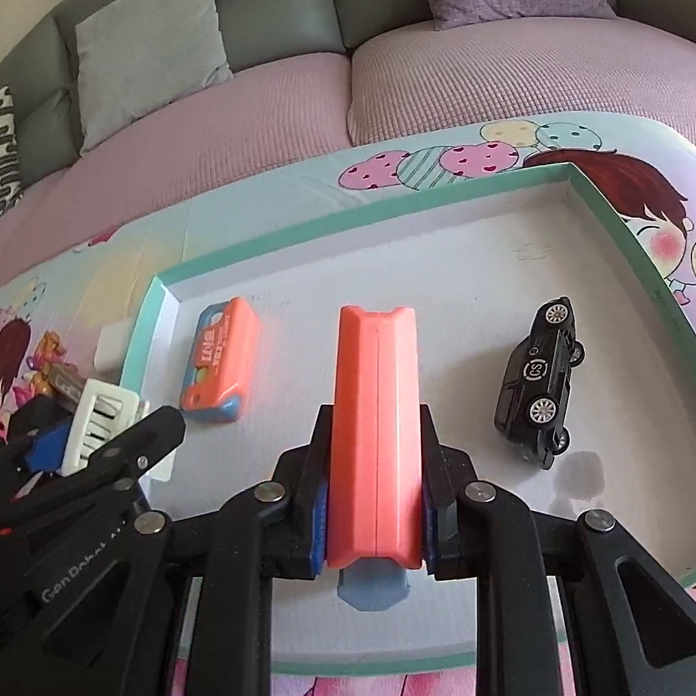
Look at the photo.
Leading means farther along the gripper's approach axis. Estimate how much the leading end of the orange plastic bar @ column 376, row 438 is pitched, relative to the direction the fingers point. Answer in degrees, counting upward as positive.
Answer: 41
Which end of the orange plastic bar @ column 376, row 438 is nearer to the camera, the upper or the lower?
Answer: The lower end.
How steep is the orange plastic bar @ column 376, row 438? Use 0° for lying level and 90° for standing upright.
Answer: 3°.
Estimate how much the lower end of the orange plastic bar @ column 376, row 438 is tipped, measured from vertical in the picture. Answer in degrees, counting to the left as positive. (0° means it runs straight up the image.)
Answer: 1
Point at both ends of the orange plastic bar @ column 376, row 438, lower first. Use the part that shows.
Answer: column 374, row 569 and column 377, row 306
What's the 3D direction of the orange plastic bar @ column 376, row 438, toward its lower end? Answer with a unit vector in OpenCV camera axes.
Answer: x=-0.04, y=0.88, z=-0.48
